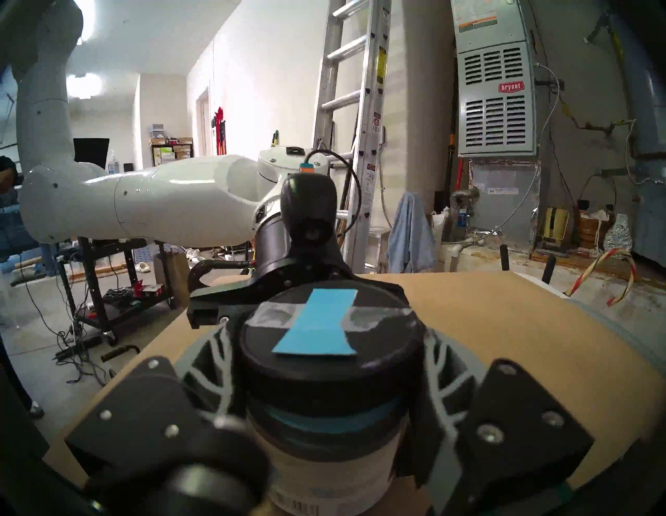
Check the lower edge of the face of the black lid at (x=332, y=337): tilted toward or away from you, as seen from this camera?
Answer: Toward
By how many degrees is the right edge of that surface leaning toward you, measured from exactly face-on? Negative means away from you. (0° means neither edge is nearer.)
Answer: 2
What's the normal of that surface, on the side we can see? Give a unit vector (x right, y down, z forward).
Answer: x=-0.03, y=-0.93, z=-0.35
